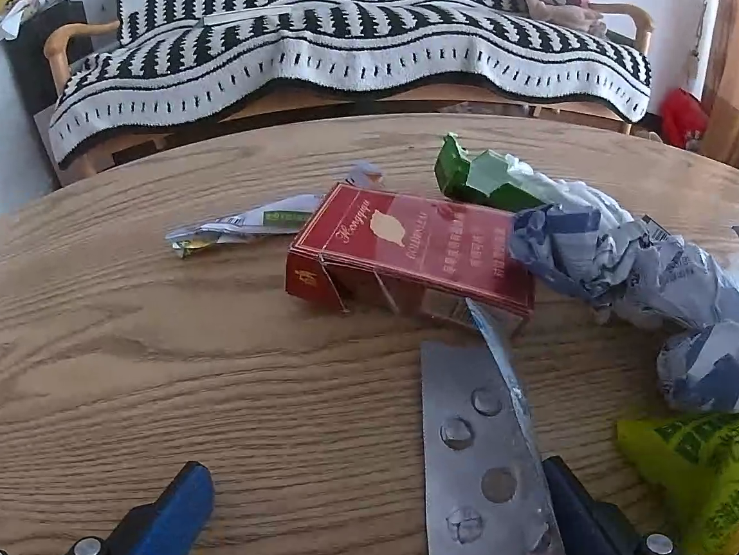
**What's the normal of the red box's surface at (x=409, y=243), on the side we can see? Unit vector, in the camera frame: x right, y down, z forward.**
[0.03, -0.69, -0.72]

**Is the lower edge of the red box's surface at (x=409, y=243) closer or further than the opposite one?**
closer

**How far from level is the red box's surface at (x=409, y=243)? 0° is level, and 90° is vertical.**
3 degrees

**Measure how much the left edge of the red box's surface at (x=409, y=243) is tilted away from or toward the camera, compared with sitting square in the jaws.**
1 degree toward

